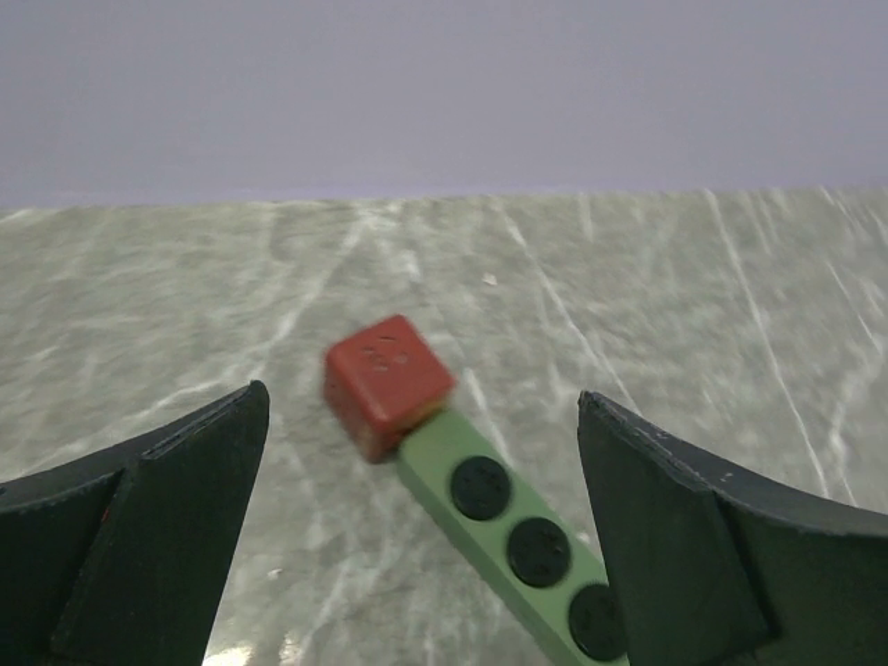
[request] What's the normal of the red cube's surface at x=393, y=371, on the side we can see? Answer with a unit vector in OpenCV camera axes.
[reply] (0.21, -0.52, -0.83)
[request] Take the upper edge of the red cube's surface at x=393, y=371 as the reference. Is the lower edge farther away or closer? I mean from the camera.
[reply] closer
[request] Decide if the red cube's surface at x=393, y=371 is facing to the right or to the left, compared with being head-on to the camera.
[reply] right
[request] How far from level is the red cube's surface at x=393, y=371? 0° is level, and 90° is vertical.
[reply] 1 degree
